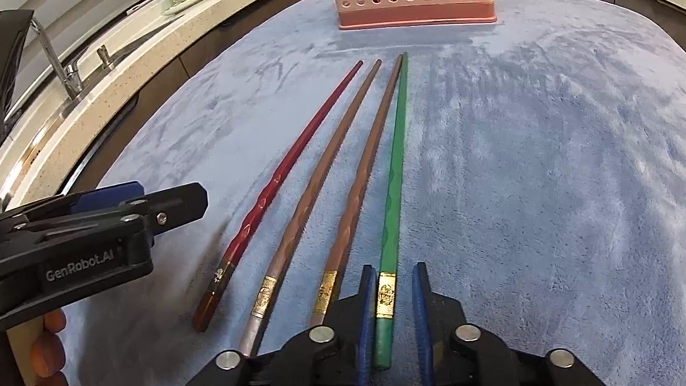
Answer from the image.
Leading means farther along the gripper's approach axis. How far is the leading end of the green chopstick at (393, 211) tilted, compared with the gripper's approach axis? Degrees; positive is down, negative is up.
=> -36
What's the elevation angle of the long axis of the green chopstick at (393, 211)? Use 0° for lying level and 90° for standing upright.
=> 1 degree
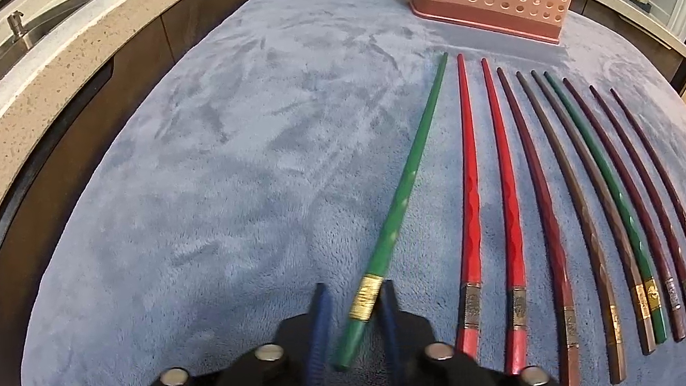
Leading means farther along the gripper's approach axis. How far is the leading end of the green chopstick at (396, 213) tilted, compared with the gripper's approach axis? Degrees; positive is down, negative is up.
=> -40
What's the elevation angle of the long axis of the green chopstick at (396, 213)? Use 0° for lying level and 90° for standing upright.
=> 0 degrees
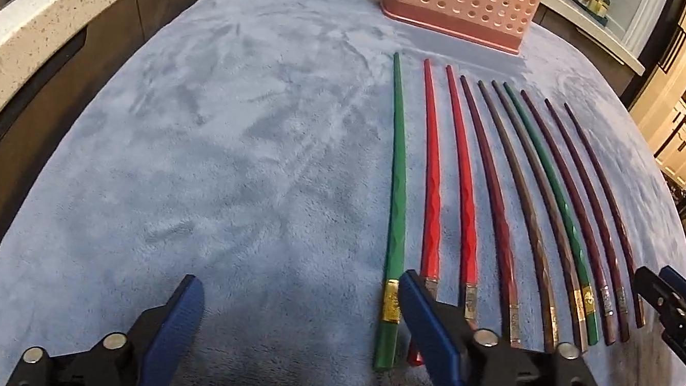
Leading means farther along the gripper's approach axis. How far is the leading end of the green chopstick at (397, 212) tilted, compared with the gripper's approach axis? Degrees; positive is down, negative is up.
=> -39
